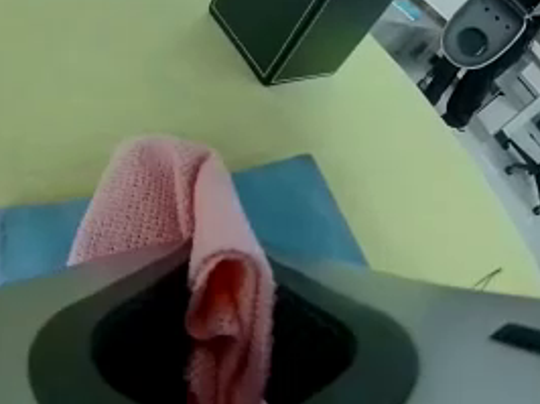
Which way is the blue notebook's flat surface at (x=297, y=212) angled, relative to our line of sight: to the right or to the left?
right
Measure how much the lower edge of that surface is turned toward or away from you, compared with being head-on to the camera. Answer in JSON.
{"direction": "toward", "degrees": 23}
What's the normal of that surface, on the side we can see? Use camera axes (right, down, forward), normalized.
x=0.45, y=-0.35, z=-0.82
